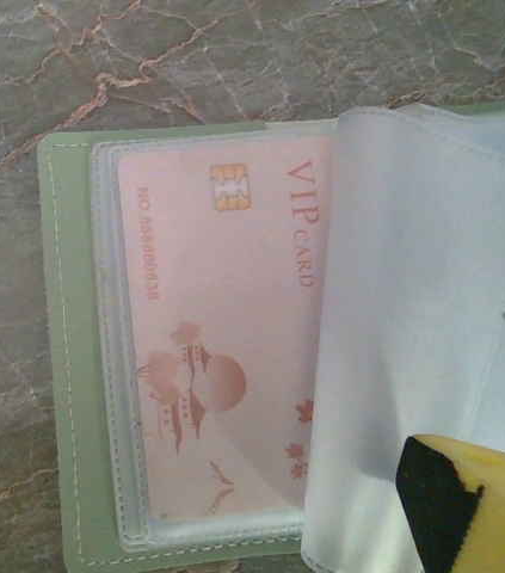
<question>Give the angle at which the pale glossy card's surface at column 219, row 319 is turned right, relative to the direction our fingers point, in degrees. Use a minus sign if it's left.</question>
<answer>3</answer>
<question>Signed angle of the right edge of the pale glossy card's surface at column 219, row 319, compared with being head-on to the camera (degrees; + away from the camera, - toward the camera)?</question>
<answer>8</answer>
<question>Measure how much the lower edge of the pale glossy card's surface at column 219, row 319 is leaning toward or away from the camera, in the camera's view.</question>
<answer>Toward the camera by 3 degrees.</answer>
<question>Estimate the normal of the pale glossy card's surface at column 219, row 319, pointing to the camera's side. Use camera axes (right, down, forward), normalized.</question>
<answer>x=0.21, y=-0.12, z=-0.97</answer>
